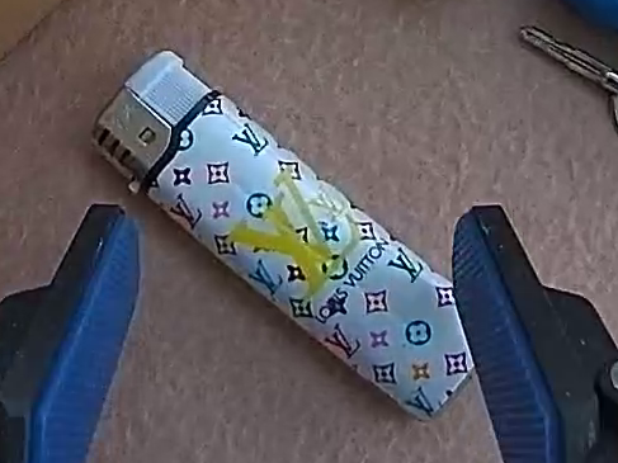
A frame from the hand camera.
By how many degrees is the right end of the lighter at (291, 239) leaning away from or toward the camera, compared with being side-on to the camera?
4° toward
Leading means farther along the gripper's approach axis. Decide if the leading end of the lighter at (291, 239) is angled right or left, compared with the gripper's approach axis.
Left
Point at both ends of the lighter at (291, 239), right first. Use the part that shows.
(469, 382) and (119, 87)
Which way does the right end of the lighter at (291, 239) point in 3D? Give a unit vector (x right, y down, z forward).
[0.76, 0.65, -0.05]
